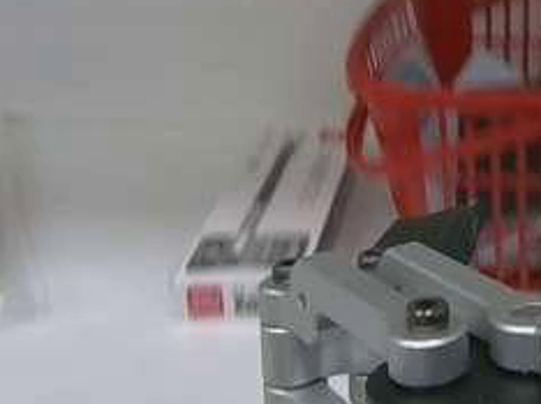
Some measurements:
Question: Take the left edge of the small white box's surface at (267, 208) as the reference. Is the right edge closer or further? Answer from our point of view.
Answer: Closer.

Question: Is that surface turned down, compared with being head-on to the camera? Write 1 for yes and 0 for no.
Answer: 0

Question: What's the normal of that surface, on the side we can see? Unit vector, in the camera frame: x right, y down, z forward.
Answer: (-0.12, -0.85, -0.52)

